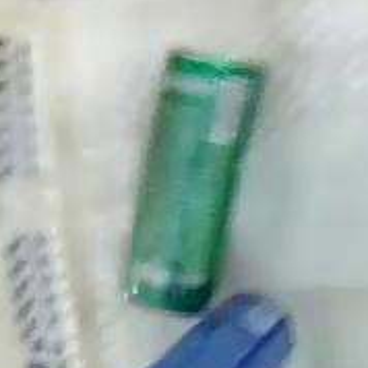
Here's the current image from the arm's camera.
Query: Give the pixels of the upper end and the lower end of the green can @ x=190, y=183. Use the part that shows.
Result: x=216, y=56 and x=167, y=311
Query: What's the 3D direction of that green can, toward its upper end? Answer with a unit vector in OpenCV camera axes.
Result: (0.17, -0.96, -0.20)
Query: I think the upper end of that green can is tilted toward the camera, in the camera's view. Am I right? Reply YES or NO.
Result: YES
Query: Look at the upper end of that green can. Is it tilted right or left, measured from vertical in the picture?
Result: right
